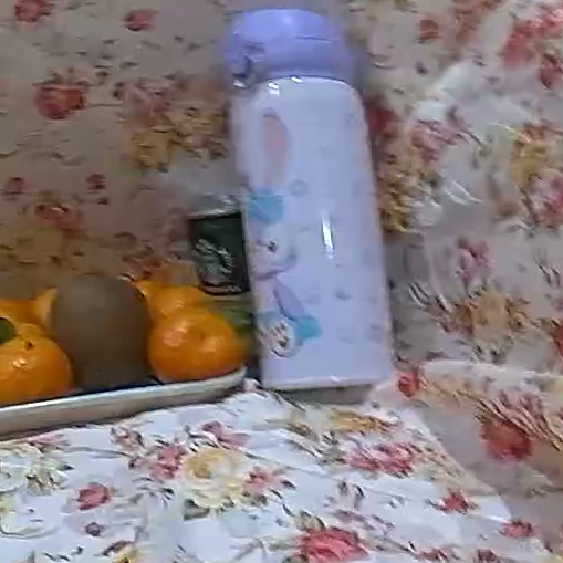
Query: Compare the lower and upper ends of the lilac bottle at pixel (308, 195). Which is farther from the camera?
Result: the upper end
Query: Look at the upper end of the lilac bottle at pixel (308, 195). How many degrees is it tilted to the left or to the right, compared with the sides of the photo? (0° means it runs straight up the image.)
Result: 6° to the left
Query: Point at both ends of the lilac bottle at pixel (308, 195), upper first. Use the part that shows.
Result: (286, 8) and (325, 387)
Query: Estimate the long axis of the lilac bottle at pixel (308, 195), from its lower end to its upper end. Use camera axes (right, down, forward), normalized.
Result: [-0.07, -0.99, 0.10]
